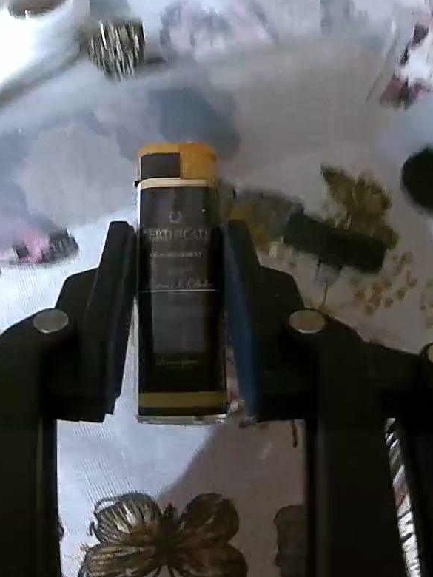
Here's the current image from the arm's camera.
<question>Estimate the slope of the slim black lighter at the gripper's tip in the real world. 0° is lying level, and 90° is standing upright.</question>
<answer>10 degrees</answer>
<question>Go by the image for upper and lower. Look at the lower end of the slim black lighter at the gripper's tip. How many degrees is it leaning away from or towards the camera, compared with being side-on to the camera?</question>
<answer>11 degrees towards</answer>
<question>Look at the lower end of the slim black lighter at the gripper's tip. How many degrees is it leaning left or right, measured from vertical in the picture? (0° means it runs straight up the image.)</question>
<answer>1 degree right</answer>
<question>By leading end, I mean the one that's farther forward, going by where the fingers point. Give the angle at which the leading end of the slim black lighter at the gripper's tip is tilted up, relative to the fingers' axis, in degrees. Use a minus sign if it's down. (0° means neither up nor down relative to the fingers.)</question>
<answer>44</answer>
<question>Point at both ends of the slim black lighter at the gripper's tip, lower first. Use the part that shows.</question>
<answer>(182,422) and (175,142)</answer>
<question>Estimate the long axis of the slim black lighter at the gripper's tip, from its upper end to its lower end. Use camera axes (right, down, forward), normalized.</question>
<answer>[0.05, 0.98, -0.17]</answer>
